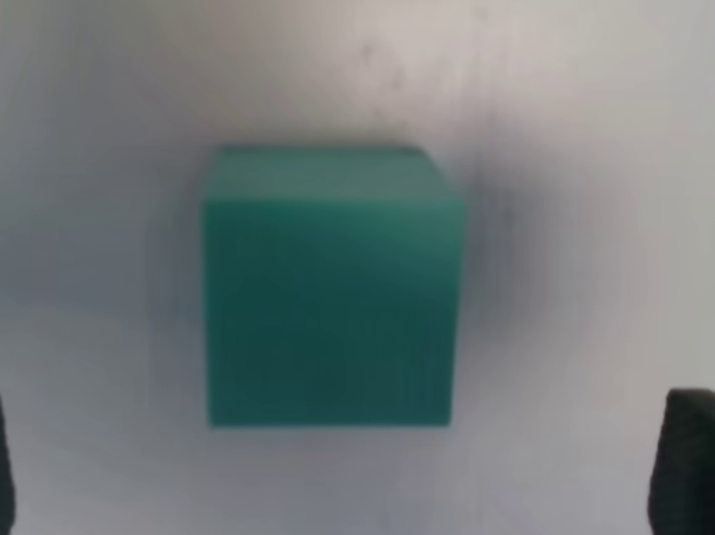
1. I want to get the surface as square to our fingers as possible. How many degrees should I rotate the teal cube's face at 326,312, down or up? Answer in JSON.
{"turn": "down", "degrees": 4}
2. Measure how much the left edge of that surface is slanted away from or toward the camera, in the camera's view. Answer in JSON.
{"direction": "toward", "degrees": 4}
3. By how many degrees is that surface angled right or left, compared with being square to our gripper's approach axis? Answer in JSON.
{"direction": "right", "degrees": 3}
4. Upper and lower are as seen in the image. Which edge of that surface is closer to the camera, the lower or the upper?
The upper edge
